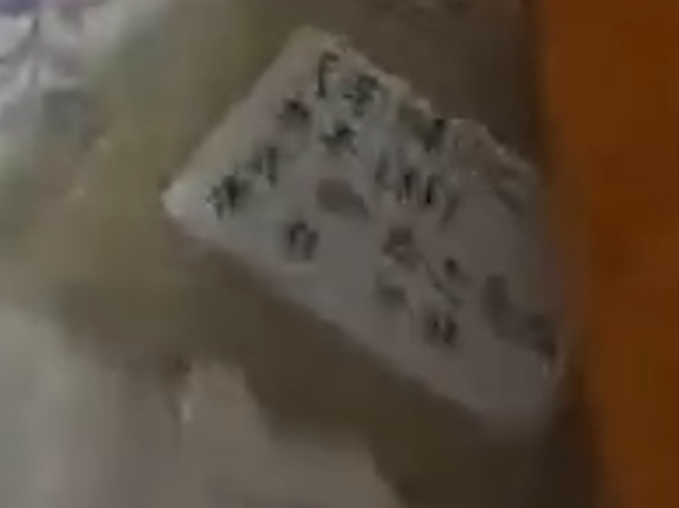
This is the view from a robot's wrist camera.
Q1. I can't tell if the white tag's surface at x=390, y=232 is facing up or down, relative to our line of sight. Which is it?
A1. Up.

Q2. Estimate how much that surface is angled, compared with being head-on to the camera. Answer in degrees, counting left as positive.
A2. -7

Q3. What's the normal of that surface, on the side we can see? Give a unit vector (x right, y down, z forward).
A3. x=0.08, y=-0.57, z=-0.82

